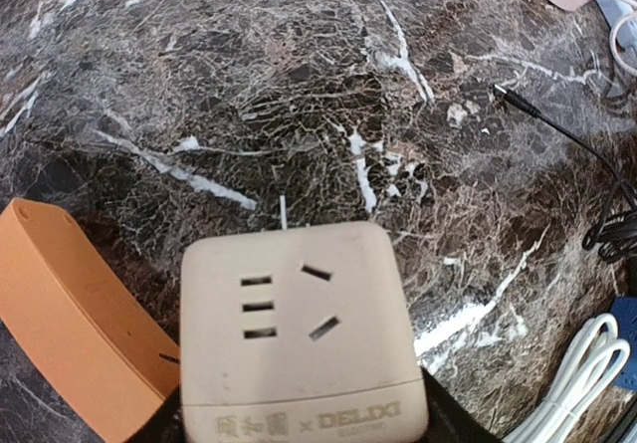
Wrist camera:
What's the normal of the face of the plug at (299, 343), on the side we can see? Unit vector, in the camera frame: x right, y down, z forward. x=0.03, y=-0.49, z=-0.87
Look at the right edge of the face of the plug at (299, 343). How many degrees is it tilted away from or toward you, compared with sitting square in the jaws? Away from me by 2 deg.
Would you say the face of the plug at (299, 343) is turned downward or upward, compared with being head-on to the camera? Upward.
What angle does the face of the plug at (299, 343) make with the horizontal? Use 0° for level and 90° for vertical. 28 deg.
